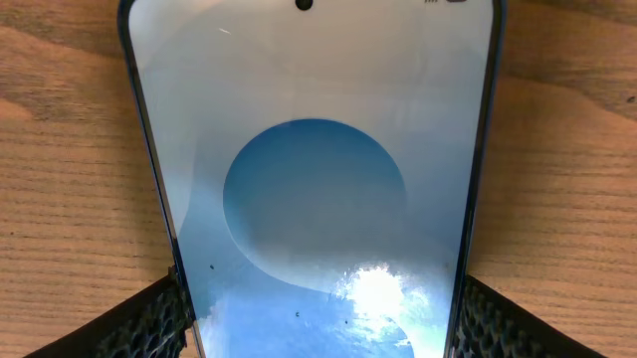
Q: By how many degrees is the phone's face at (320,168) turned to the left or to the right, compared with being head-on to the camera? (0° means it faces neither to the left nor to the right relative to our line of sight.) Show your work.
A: Normal (right, down, forward): x=-0.05, y=0.34, z=-0.94
Result: left by 3°
